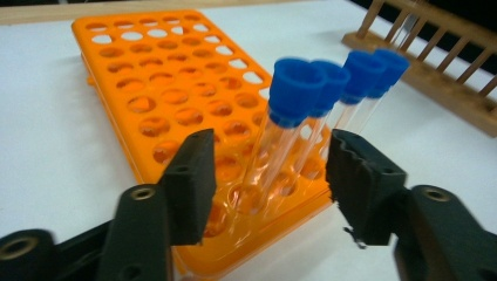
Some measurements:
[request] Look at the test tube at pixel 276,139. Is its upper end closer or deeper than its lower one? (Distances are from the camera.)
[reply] Closer.
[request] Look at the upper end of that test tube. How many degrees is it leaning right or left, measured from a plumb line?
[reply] 0°.
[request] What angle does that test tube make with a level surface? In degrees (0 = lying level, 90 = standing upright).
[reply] 85°.
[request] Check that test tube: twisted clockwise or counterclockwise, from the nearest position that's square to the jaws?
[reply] Clockwise.
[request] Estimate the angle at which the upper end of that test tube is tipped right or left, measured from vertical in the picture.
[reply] Right by 22°.
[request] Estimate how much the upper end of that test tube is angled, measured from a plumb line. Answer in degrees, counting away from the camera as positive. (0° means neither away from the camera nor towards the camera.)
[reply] -5
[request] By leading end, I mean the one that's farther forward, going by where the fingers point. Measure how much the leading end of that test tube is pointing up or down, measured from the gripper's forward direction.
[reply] Down by 55°.
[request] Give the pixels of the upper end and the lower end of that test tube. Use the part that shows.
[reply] 306,61 and 246,214
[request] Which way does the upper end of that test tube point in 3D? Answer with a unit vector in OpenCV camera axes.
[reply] [0.15, -0.60, -0.78]
